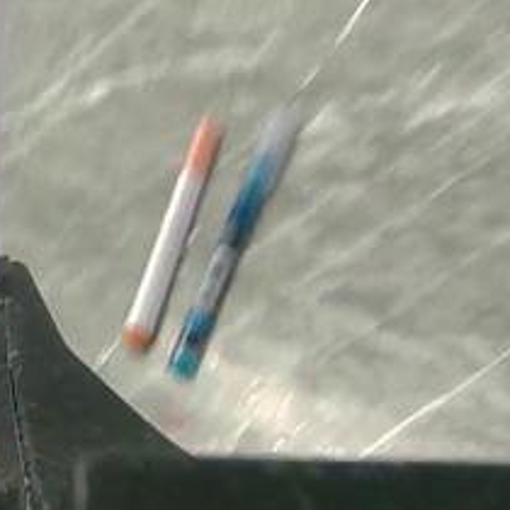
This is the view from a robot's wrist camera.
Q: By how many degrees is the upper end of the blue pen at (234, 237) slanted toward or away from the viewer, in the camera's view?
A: Away from the viewer by 24 deg
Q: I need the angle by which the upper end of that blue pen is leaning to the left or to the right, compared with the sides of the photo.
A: To the right by 23 deg
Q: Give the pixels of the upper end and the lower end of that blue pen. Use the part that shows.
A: (293, 99) and (176, 374)
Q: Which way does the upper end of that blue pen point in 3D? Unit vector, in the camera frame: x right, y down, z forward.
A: x=0.35, y=-0.85, z=0.40
